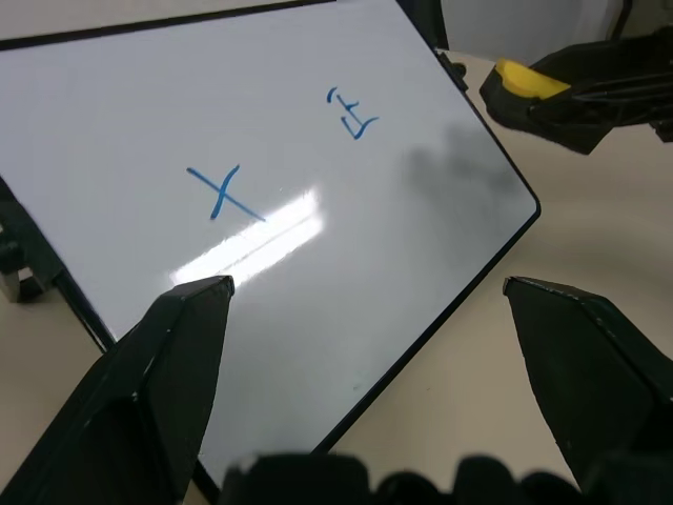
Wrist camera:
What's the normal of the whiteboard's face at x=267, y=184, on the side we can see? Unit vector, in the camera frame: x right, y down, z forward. (0.48, -0.35, -0.80)
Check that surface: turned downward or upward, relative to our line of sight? up
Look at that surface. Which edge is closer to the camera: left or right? left
